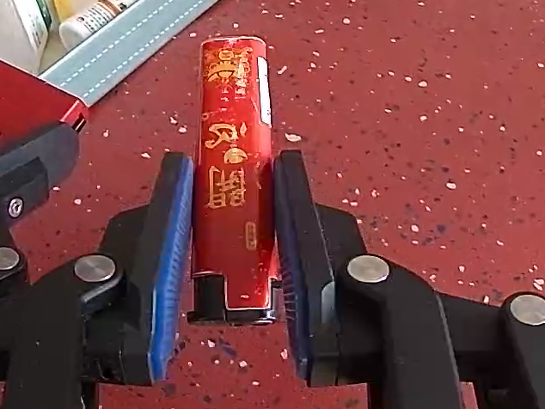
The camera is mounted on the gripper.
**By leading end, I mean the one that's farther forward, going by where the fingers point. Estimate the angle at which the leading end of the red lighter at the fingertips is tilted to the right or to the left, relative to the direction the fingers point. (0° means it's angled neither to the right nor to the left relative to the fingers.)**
1 degree right

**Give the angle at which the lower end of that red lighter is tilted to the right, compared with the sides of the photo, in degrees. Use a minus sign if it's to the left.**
-1

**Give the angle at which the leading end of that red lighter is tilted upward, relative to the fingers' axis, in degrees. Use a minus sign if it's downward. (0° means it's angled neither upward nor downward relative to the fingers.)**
33

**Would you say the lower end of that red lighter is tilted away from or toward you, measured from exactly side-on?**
Toward

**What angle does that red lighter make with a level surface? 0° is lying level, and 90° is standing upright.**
8 degrees

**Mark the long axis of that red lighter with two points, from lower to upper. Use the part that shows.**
(232, 324) and (237, 37)

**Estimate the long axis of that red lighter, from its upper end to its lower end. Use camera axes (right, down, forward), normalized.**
[0.02, 0.92, -0.39]

